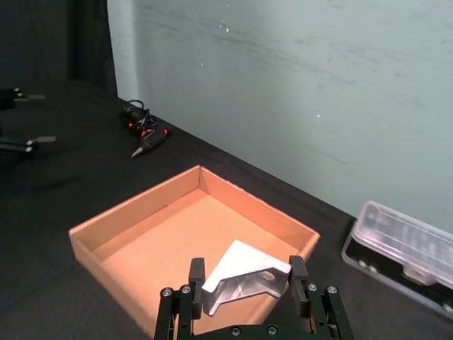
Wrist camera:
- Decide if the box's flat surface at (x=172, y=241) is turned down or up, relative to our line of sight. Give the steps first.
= Normal (right, down, forward): (0.14, -0.83, -0.54)
Result: Up.
